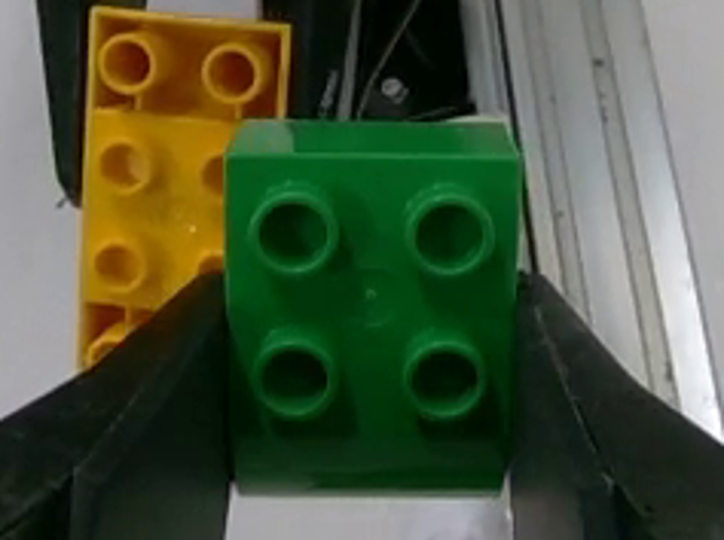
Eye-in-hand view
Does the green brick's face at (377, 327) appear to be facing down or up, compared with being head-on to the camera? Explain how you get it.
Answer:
Normal (right, down, forward): [-0.04, 0.33, -0.94]
Result: Down.
